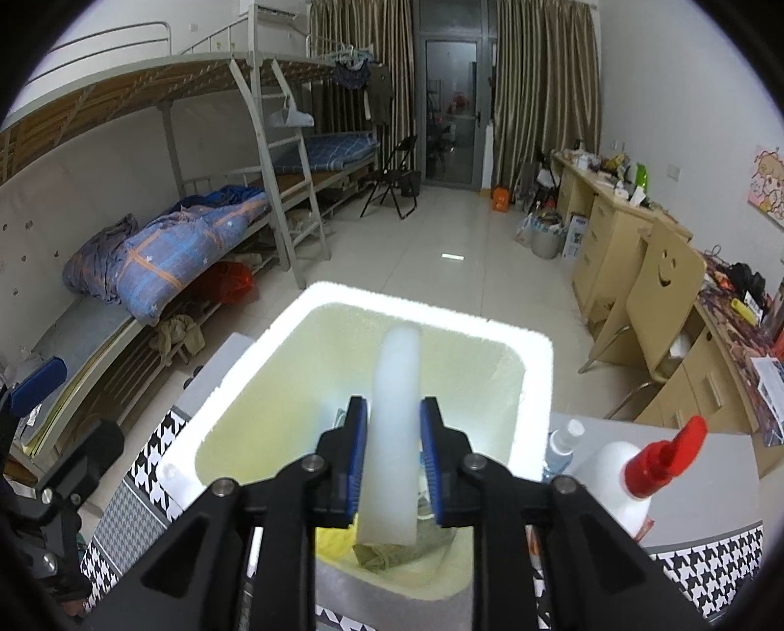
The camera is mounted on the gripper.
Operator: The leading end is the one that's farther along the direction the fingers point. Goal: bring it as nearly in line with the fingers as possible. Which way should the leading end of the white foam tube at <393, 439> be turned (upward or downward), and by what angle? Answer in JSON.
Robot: {"turn": "down", "degrees": 42}
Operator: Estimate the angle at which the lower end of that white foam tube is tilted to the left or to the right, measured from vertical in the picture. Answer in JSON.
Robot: {"direction": "left", "degrees": 3}
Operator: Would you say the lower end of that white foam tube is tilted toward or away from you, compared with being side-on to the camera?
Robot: Toward
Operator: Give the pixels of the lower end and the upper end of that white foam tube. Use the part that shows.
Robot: <386, 551> and <399, 324>
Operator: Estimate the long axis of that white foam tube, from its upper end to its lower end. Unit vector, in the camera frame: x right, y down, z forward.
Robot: x=-0.06, y=0.81, z=-0.59
